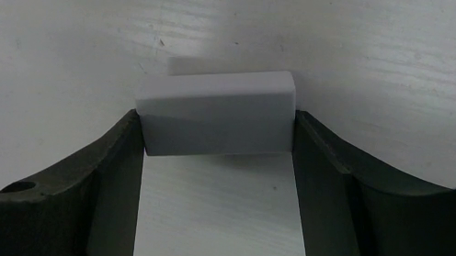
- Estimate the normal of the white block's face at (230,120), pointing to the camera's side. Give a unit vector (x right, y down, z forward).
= [-0.05, 0.49, -0.87]
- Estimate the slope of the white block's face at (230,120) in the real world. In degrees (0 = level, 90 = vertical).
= 11°
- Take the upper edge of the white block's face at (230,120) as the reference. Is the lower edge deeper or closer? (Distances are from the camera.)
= Deeper
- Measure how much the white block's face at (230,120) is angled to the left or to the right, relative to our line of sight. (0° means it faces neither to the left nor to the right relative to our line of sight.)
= 3° left
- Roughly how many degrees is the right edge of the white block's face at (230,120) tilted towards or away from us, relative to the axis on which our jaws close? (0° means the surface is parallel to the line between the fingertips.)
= 3° towards
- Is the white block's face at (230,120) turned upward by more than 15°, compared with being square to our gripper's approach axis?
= Yes
